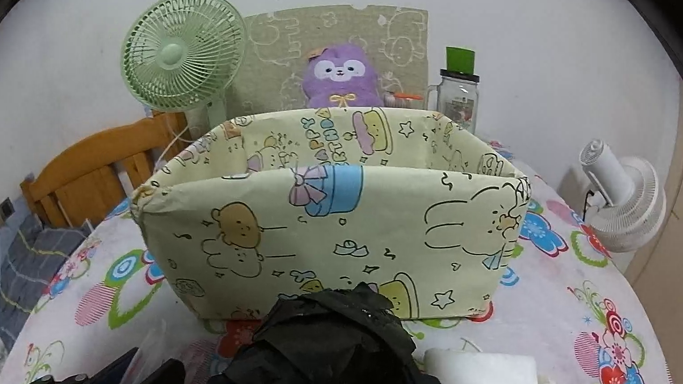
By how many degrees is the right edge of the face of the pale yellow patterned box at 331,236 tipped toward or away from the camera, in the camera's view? 0°
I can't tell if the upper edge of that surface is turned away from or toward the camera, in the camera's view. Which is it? Toward
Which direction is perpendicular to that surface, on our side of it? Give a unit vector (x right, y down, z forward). [0.03, 0.46, -0.88]
